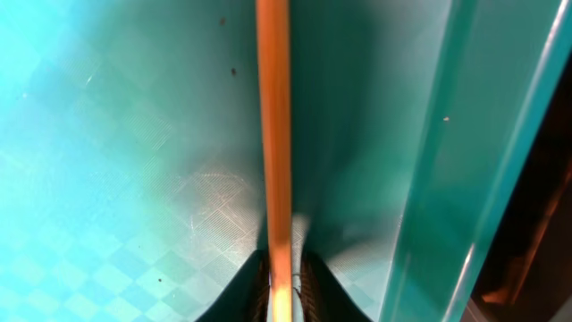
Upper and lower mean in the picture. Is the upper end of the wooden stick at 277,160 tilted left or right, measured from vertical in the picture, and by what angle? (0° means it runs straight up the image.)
2 degrees left

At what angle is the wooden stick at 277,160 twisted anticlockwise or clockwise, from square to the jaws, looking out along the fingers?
2 degrees anticlockwise

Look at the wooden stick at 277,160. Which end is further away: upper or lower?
the lower end

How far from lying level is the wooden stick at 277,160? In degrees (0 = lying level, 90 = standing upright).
4 degrees

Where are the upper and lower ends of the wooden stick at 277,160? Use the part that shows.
271,0 and 282,321

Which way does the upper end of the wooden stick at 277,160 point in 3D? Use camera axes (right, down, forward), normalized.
(-0.02, -0.94, -0.34)

